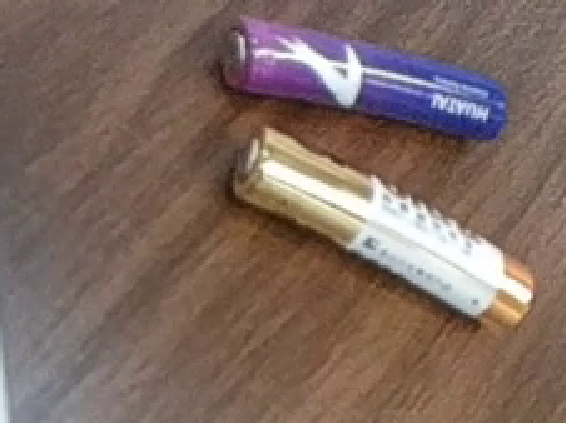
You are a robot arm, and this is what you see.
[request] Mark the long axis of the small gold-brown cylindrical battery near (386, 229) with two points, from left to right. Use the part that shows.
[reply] (241, 157) and (527, 313)
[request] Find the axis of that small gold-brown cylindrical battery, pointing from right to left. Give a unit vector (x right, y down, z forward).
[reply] x=-0.88, y=-0.38, z=-0.28
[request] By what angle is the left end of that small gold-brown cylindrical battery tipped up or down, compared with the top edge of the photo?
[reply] Up by 29°.
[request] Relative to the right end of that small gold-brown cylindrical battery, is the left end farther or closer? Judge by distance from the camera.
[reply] Closer.
